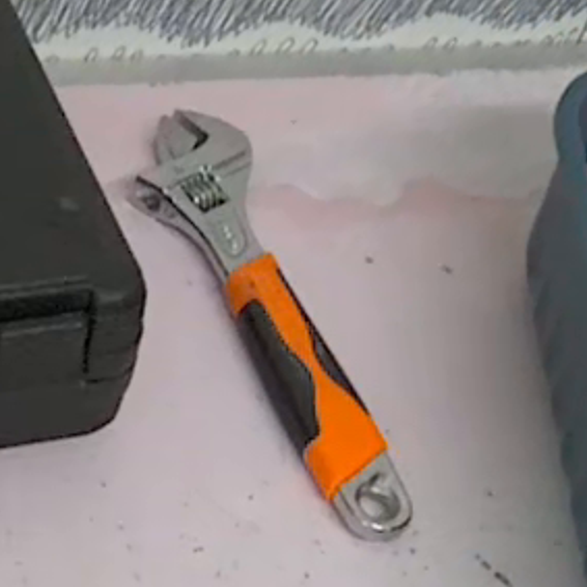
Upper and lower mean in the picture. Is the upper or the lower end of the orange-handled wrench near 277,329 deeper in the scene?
Upper.
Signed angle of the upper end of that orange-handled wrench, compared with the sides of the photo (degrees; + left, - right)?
28
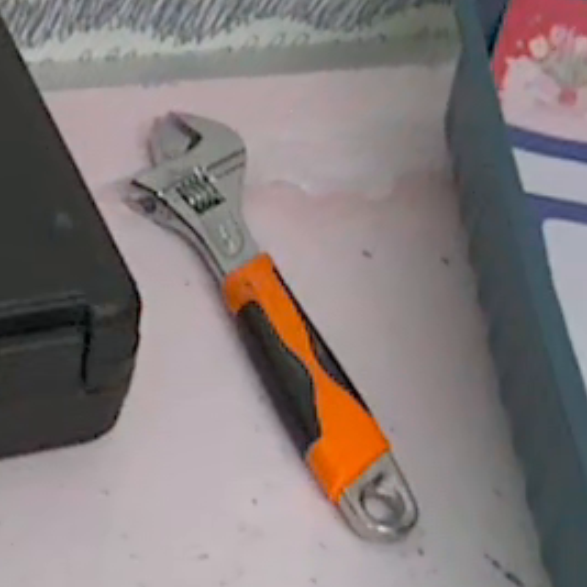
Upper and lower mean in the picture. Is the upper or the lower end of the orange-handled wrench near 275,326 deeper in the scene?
Upper.
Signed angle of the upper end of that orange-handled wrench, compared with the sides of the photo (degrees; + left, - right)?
29
